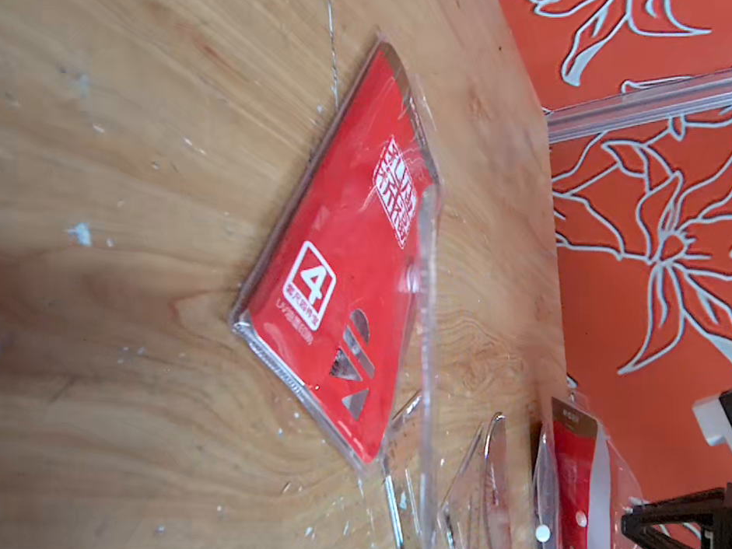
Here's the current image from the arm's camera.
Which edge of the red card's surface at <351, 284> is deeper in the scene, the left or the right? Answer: The right edge.
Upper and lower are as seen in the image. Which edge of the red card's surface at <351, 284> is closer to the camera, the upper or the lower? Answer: The lower edge.
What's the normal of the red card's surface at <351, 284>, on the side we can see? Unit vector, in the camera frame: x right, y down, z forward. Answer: [0.87, -0.13, -0.48]
